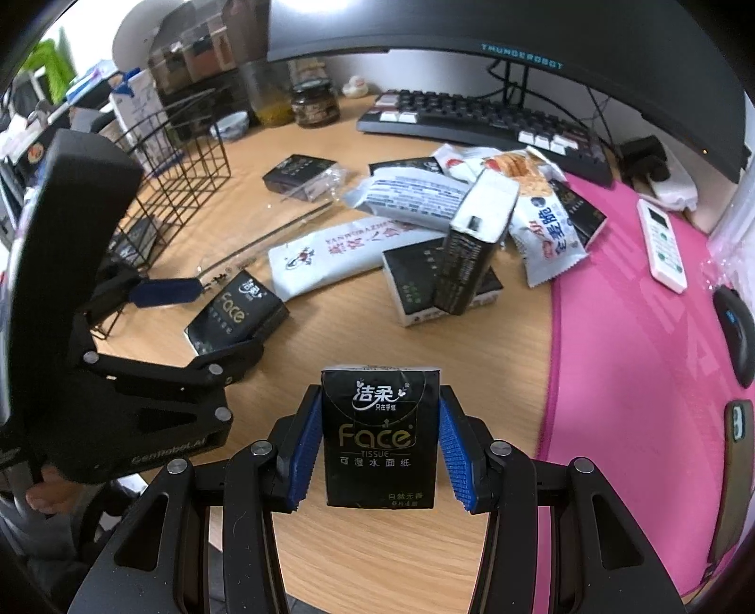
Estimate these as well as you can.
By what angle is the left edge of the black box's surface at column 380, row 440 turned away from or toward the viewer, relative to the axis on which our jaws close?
away by 3°
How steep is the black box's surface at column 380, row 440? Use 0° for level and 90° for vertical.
17°
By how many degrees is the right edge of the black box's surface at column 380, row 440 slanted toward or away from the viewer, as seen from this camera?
toward by 2°
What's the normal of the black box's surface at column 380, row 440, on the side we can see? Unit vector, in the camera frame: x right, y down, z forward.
(-0.05, -0.25, -0.97)
